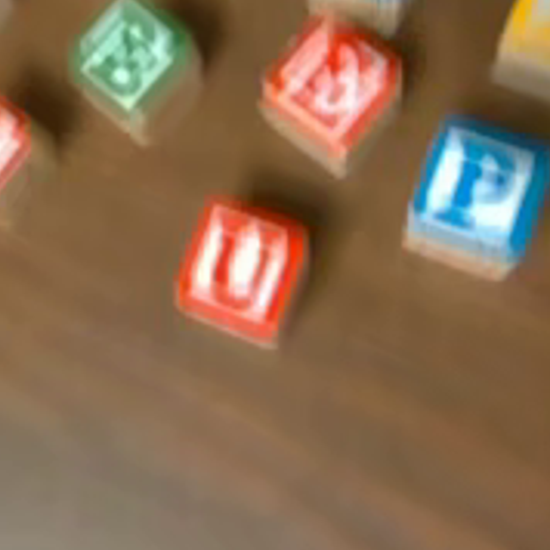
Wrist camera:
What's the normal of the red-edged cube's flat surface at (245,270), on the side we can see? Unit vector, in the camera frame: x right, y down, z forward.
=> x=-0.11, y=-0.14, z=-0.98
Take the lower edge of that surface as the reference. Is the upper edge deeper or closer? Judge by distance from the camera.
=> deeper
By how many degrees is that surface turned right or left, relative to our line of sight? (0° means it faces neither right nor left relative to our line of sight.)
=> 8° left
